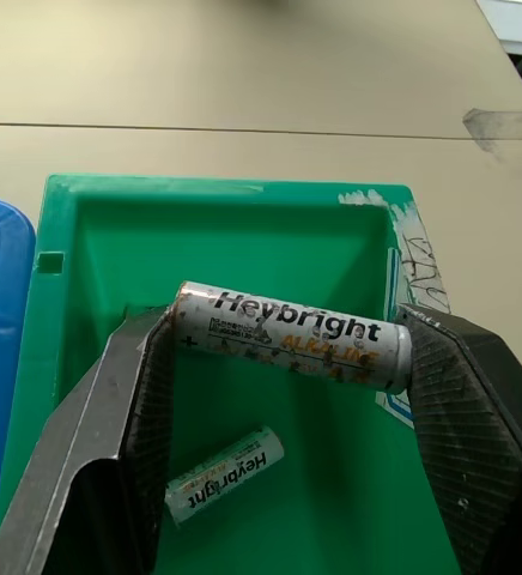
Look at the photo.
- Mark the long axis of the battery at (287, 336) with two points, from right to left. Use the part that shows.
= (412, 366) and (173, 308)
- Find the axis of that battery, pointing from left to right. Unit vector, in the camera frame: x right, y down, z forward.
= [0.97, 0.22, -0.05]
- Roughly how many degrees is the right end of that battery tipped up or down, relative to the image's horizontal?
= Down by 14 deg.
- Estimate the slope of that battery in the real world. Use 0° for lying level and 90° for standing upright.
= 10 deg.
